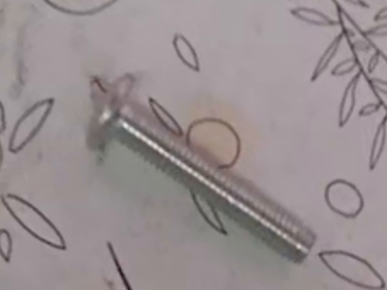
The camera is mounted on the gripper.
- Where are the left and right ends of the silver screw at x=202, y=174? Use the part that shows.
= x=86, y=93 and x=312, y=251
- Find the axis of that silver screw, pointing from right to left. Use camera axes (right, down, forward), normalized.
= [-0.84, -0.54, 0.06]
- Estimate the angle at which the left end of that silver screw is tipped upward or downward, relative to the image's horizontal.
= up by 35°
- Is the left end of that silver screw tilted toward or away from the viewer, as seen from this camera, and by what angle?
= away by 2°
